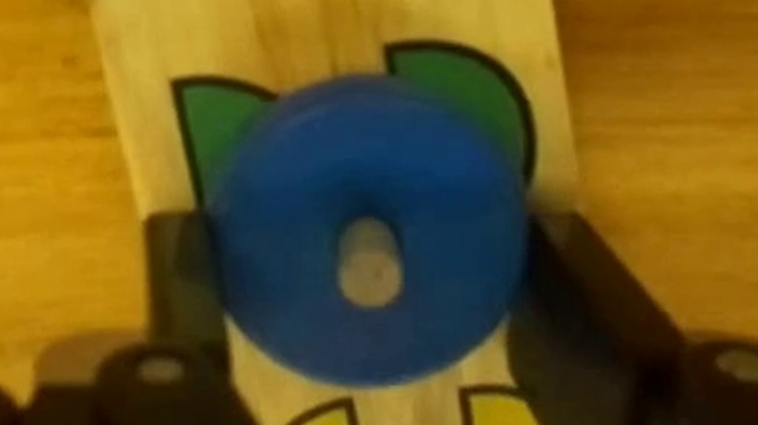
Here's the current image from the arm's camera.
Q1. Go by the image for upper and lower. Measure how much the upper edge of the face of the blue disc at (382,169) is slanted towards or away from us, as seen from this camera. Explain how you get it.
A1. Normal (right, down, forward): x=0.08, y=0.24, z=-0.97
Result: Towards us by 12 degrees

